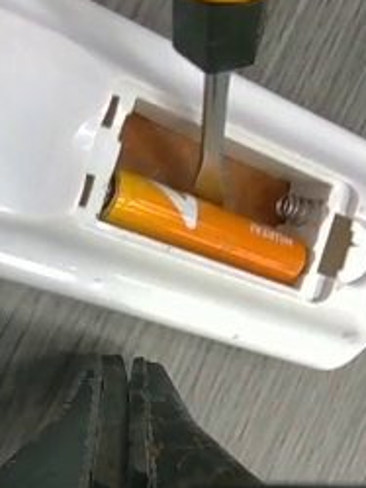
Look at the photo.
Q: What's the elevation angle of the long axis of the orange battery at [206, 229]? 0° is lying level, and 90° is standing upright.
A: 1 degree
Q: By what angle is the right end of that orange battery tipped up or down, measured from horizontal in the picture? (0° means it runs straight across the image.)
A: down by 20 degrees
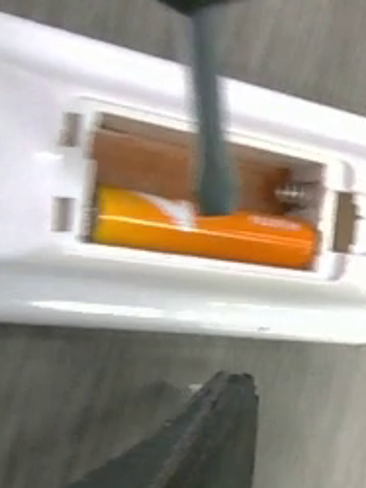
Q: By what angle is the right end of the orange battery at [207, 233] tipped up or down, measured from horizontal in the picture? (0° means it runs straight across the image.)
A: down by 8 degrees
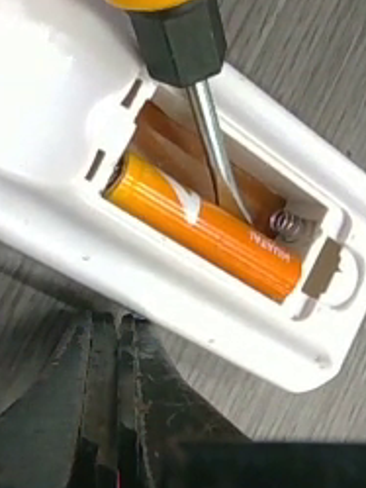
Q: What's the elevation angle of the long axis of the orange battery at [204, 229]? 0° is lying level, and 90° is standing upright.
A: 2 degrees
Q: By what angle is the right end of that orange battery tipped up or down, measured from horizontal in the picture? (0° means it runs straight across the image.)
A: down by 32 degrees
